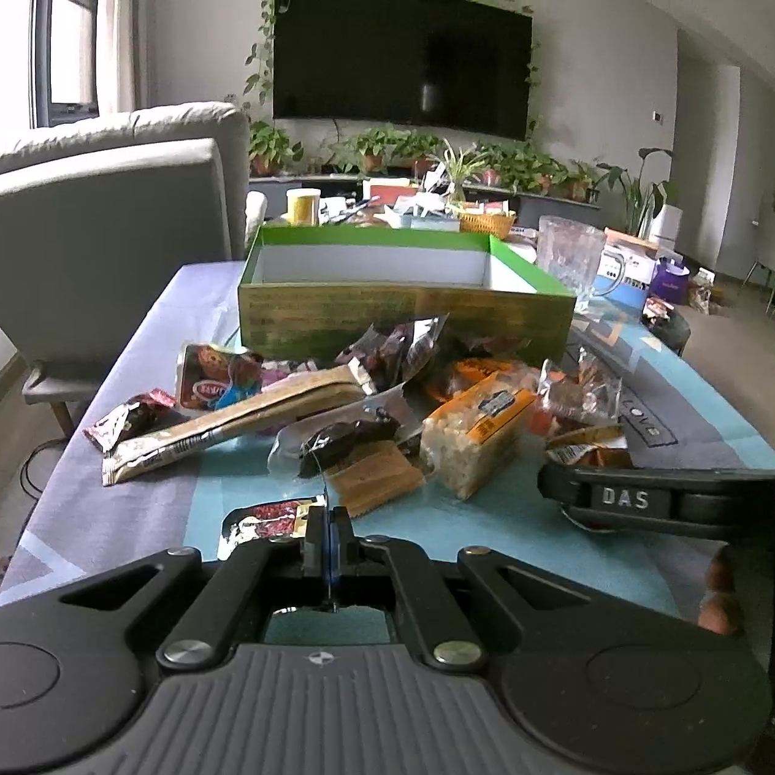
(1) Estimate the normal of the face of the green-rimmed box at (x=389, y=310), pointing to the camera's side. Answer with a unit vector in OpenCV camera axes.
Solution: (0.16, 0.53, -0.83)
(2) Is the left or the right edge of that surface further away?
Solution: the right edge
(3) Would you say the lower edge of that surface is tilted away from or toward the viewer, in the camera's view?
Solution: away from the viewer
